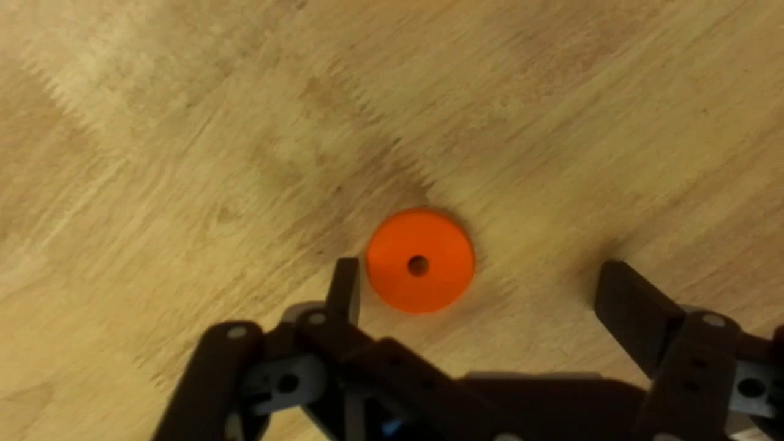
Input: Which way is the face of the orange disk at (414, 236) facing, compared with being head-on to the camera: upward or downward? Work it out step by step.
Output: Normal (right, down, forward): x=-0.08, y=0.23, z=-0.97
Result: downward
